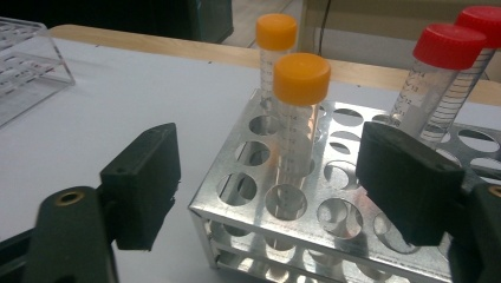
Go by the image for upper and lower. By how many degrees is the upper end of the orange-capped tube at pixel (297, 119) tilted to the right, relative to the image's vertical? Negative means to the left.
5
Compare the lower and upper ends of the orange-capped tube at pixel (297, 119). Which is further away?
lower
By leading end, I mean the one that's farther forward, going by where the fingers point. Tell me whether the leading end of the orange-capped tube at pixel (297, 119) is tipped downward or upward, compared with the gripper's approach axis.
down
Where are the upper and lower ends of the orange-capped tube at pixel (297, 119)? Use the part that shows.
(303, 53) and (292, 182)
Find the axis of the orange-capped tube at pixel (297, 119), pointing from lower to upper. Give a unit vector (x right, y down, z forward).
(-0.07, -0.68, -0.73)
